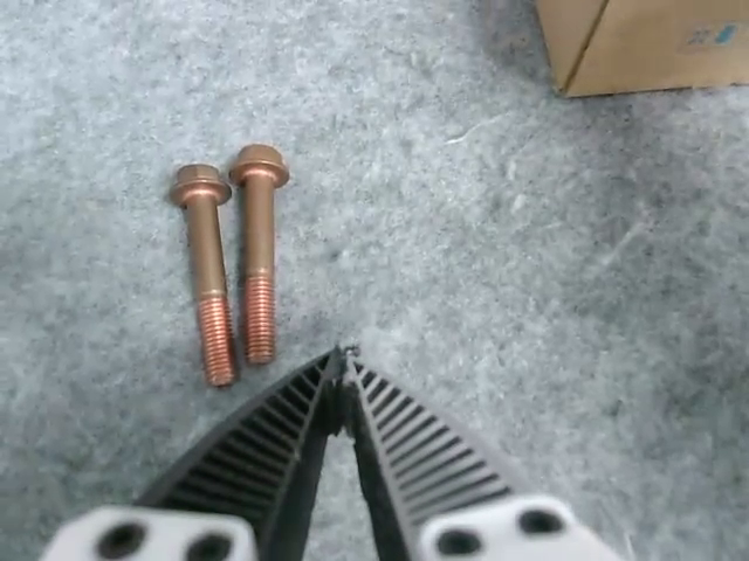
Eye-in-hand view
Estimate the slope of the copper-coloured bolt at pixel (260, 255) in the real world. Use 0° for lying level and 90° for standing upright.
5 deg
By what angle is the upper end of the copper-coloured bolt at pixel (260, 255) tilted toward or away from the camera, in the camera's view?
away from the camera by 20 deg
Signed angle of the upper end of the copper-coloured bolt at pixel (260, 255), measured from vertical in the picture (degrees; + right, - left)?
0
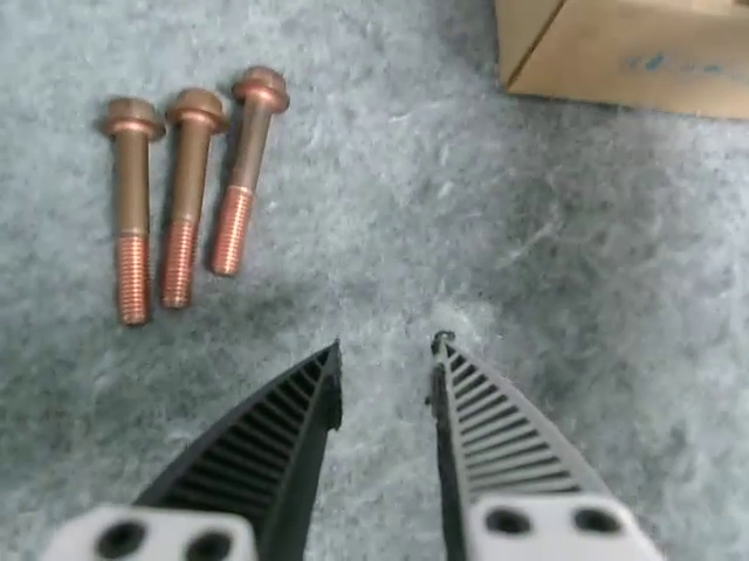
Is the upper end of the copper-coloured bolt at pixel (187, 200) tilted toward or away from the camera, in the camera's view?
away from the camera
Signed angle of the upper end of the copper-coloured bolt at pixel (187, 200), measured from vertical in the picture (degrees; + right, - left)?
8
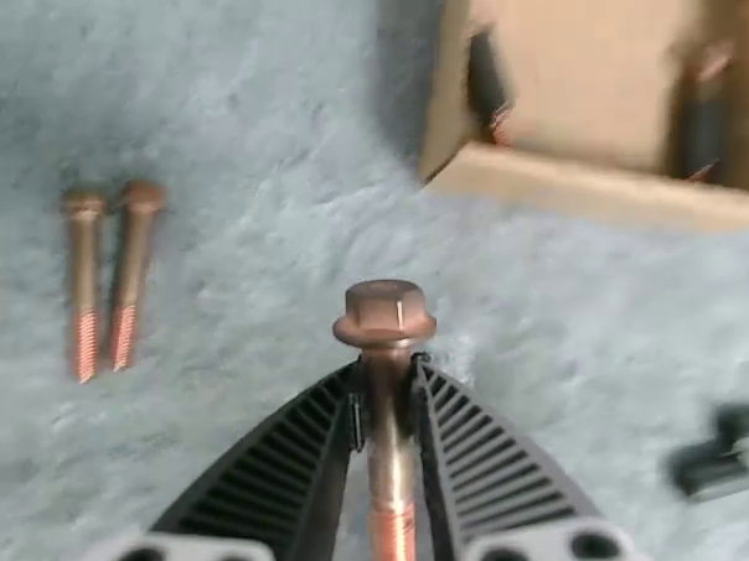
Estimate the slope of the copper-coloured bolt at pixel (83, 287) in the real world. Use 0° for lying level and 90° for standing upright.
4 deg
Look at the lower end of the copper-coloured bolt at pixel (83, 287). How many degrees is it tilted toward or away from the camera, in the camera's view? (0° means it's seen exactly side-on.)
away from the camera by 2 deg
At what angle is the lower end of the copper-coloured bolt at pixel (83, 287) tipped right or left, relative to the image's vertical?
right by 1 deg
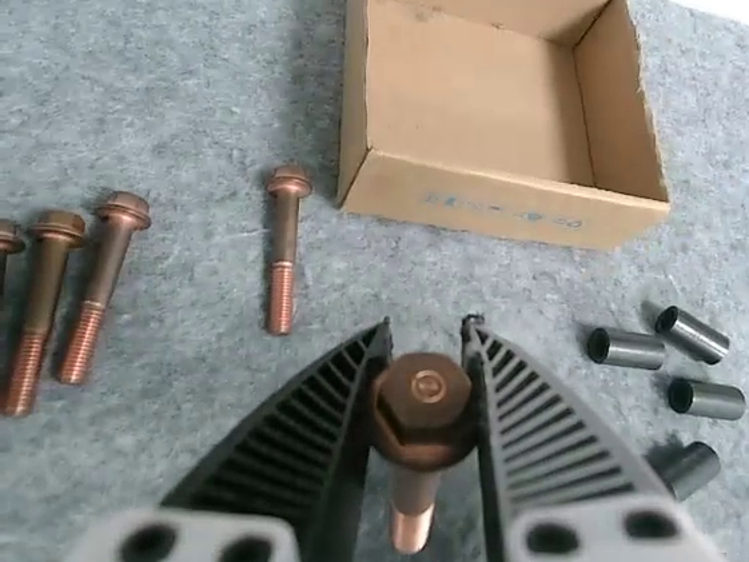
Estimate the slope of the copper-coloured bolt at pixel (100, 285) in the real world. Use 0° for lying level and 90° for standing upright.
5 deg
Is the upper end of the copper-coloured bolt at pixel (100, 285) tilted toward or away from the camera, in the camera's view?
away from the camera
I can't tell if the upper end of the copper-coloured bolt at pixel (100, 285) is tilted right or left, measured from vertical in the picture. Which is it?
right
